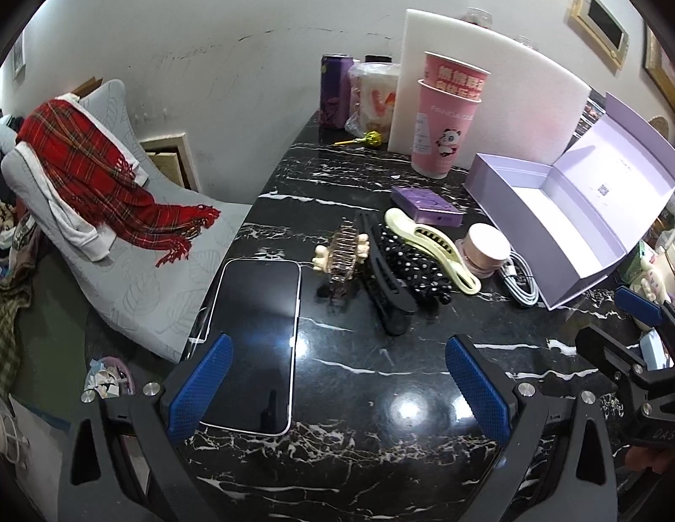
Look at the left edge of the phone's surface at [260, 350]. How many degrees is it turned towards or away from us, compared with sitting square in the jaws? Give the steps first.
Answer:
Normal (right, down, forward): x=0.05, y=-0.61, z=-0.79
Line between the fingertips: x=1.00, y=0.01, z=0.02
Result: 2° towards
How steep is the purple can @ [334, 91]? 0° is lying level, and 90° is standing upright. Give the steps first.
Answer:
Ends: upper [333, 53]; lower [335, 129]
Axis, lower to upper (right, down, forward): x=-0.01, y=-0.66, z=-0.76
Up: x=0.05, y=-0.63, z=-0.77
Result: 86°
